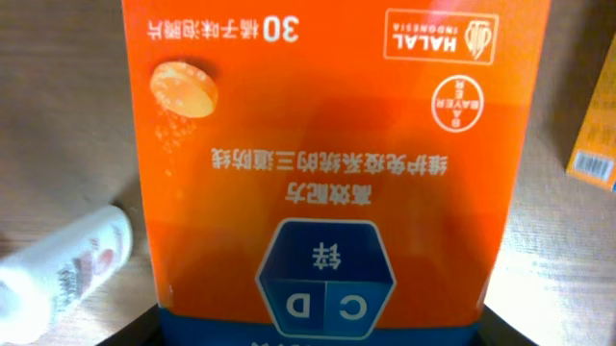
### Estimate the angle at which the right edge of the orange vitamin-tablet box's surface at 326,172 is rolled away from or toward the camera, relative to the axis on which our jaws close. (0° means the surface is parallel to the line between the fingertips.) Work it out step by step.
Normal (right, down, forward): [-0.01, 0.18, -0.98]
Line between the fingertips: [1.00, 0.01, 0.00]
Result: 1° toward the camera

